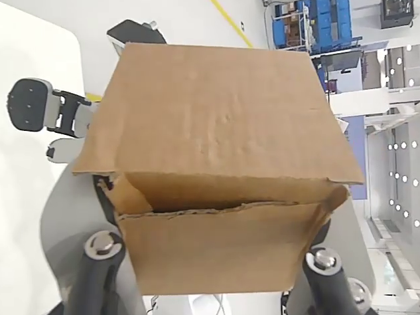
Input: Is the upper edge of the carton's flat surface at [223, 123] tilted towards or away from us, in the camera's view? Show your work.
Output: Normal (right, down, forward): x=0.03, y=-0.69, z=-0.72
Result: away from us
